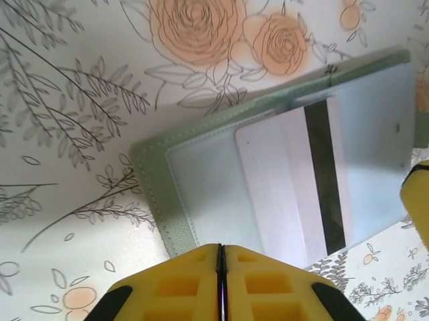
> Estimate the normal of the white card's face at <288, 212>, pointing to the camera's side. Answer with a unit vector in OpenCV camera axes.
(0.31, 0.20, -0.93)
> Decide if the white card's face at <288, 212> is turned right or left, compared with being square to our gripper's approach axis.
Right
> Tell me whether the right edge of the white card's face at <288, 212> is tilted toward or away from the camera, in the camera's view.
Away
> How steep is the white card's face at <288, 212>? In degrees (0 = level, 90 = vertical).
4 degrees
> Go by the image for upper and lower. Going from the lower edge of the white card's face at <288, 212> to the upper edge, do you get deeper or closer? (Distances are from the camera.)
Closer
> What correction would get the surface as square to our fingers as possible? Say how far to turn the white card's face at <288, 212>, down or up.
Turn it down by 13 degrees
